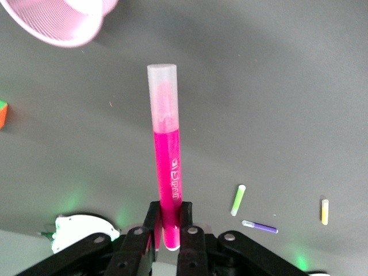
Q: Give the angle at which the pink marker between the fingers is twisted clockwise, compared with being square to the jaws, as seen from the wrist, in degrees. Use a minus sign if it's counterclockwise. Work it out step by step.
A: Ends: lower <173, 250>; upper <162, 64>
Axis, upper to lower (right, down, forward): x=0.03, y=0.93, z=0.36
Fingers: x=0.01, y=-0.08, z=1.00
Result: 0
